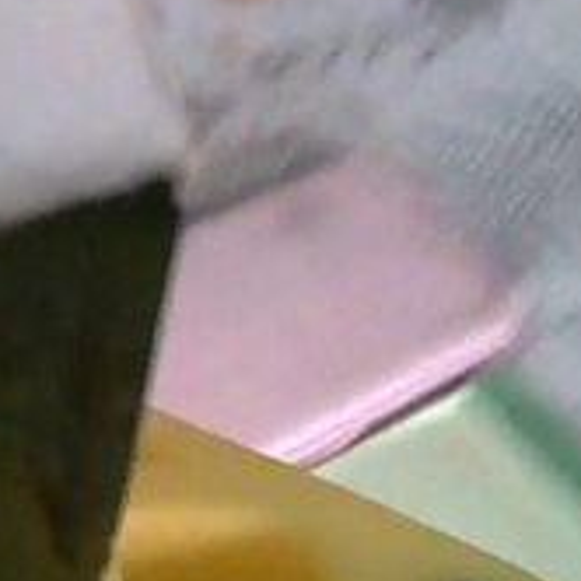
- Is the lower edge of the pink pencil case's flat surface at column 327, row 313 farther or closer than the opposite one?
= Closer
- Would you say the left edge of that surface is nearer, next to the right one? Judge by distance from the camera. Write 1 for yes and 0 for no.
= 1
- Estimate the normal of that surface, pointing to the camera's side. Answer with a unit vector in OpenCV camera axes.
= (0.29, -0.58, -0.76)
